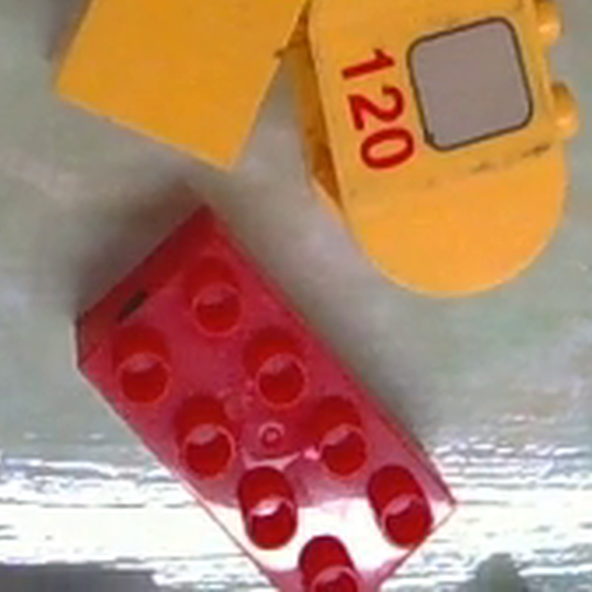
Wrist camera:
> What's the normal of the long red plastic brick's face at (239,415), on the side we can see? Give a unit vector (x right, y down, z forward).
(0.18, 0.29, -0.94)
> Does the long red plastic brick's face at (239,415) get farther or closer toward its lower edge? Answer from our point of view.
Farther
